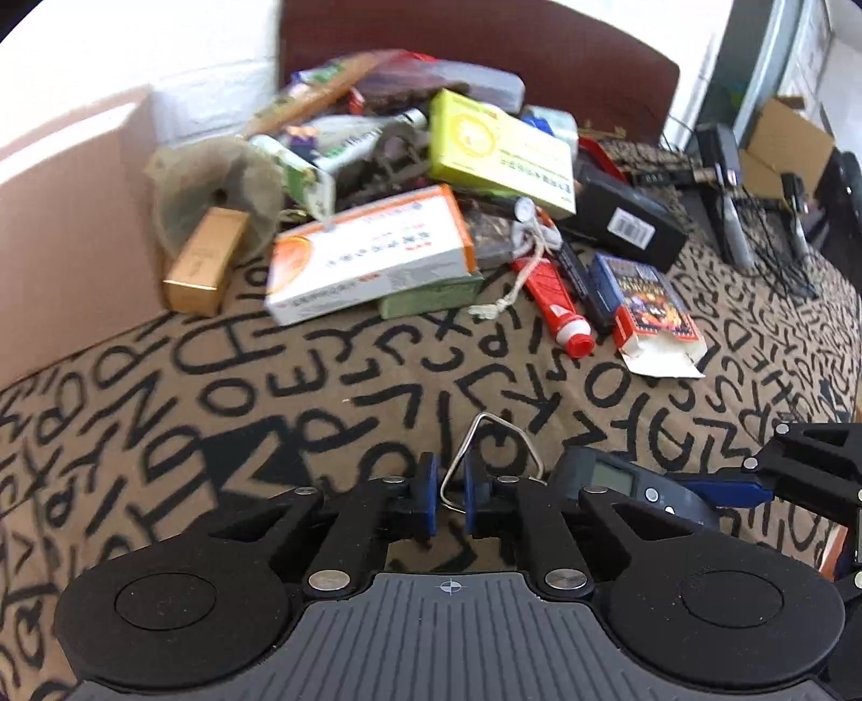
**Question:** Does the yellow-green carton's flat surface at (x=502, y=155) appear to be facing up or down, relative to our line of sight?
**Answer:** Up.

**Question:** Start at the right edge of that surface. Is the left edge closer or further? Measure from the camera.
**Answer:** Closer.

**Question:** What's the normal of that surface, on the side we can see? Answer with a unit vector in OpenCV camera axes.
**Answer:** [0.44, -0.08, -0.89]

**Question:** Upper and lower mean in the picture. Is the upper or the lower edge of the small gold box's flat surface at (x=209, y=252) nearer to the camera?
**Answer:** The lower edge.

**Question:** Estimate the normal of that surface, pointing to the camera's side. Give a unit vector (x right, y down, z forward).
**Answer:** [0.38, -0.61, -0.70]

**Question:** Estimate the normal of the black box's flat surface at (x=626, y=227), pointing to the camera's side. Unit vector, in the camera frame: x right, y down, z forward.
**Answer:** [-0.29, 0.50, -0.81]

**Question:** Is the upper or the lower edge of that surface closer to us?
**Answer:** The upper edge.

